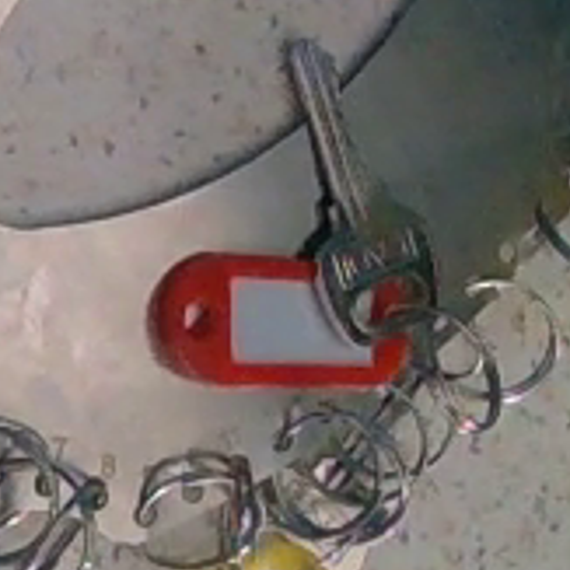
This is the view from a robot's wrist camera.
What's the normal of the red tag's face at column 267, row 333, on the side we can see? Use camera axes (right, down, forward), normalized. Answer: x=0.65, y=-0.10, z=-0.76
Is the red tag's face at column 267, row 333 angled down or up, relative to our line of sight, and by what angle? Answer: up by 5°
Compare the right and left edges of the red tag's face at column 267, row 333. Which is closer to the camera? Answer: left
